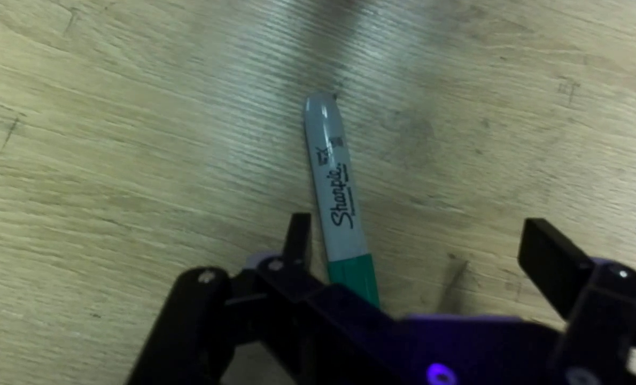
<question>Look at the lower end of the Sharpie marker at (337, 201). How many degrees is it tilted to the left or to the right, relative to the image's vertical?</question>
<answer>right by 11 deg</answer>
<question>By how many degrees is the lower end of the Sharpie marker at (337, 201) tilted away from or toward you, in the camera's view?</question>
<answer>toward by 6 deg</answer>
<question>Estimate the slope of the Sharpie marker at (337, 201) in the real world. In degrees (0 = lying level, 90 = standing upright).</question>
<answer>1 deg</answer>
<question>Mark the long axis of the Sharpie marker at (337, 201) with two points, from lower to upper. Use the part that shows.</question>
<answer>(359, 310) and (316, 93)</answer>
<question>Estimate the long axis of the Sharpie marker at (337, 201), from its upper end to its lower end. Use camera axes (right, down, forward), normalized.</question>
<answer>(0.19, 0.97, -0.13)</answer>
